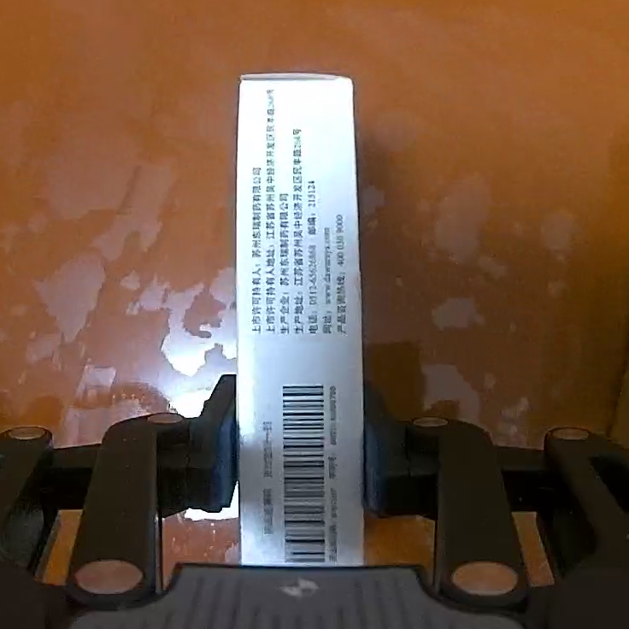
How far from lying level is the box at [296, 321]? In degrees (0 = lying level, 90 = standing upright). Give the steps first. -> Ends: upper [295, 74]; lower [298, 566]
Axis, lower to upper (right, down, forward): [-0.01, -1.00, 0.07]
Up: [-0.05, -0.08, -0.99]
Result: 1°.
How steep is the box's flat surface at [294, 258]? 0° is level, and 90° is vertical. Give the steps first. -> Normal (right, down, forward): [0.00, -0.09, -1.00]
Up: [-0.05, -0.08, -0.99]
Result: 3°.
